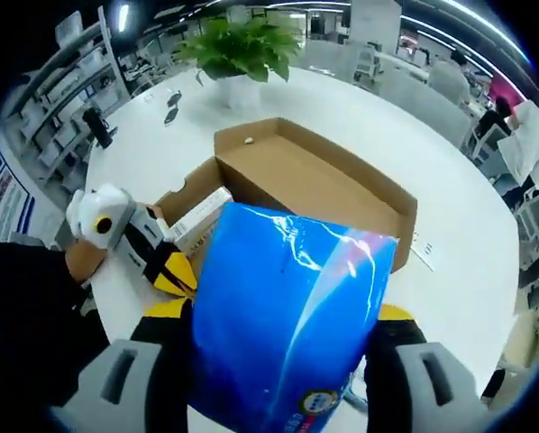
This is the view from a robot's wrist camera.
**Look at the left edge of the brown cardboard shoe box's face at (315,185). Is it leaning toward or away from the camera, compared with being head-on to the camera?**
toward

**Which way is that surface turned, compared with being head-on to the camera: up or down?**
up

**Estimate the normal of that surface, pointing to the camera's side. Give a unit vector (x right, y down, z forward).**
(0.15, -0.65, -0.74)

